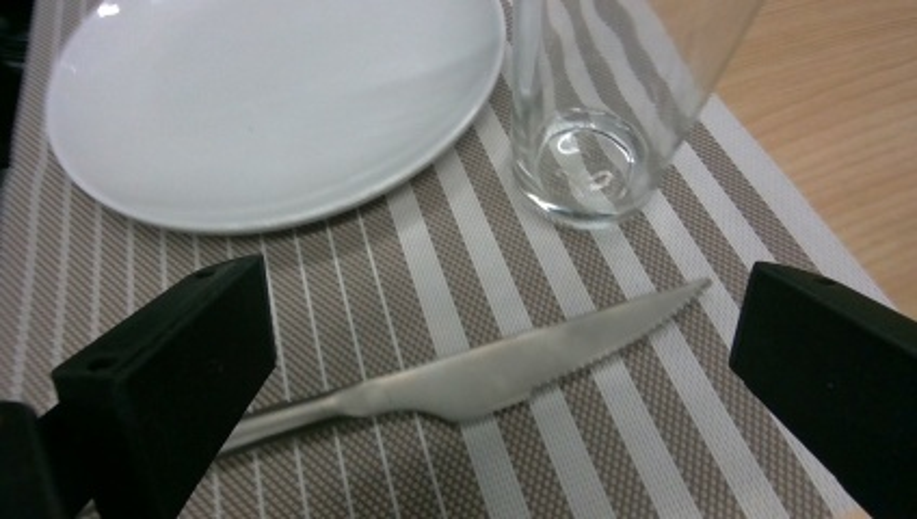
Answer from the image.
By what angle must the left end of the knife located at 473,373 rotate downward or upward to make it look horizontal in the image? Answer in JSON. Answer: {"turn": "up", "degrees": 16}
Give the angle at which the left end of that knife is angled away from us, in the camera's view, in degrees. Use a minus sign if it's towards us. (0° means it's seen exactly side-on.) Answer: -3
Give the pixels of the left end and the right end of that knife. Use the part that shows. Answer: 217,444 and 719,303
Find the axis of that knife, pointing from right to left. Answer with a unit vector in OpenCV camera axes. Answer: x=-0.96, y=0.25, z=-0.07
